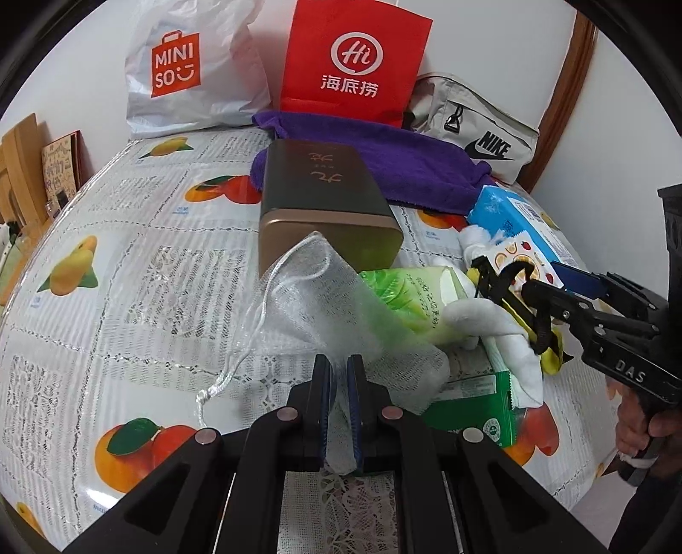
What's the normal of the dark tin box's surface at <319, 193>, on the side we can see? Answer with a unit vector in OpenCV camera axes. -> [0.20, -0.64, -0.74]
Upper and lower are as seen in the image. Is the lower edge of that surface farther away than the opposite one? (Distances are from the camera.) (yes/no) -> No
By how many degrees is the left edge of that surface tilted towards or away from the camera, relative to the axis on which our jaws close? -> Towards by 10°
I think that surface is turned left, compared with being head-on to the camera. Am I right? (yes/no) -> No
